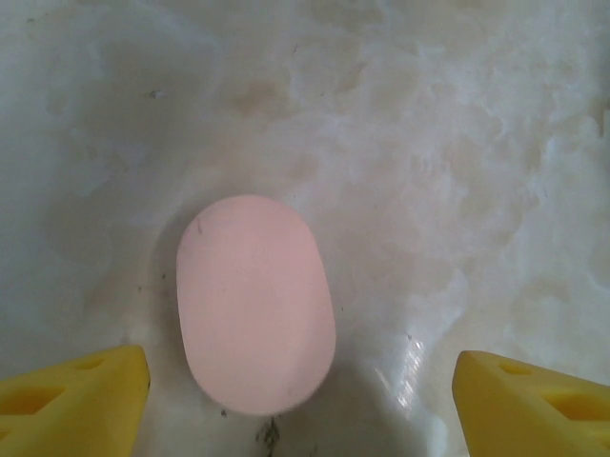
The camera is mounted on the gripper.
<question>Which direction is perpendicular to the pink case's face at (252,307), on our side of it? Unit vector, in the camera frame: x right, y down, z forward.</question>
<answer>(0.18, -0.33, -0.93)</answer>
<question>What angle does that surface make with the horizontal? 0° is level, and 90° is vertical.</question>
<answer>1°</answer>
